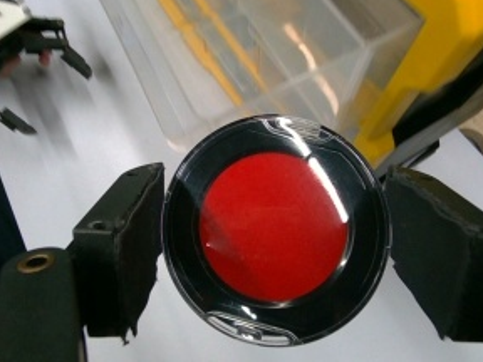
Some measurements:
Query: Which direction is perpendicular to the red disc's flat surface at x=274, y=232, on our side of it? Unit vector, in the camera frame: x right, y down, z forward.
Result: x=-0.01, y=-0.17, z=-0.99
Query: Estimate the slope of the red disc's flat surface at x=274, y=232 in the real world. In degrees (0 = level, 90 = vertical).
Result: 9°
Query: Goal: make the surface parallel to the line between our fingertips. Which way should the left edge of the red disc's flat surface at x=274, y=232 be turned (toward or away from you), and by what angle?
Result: Turn it toward me by 2°
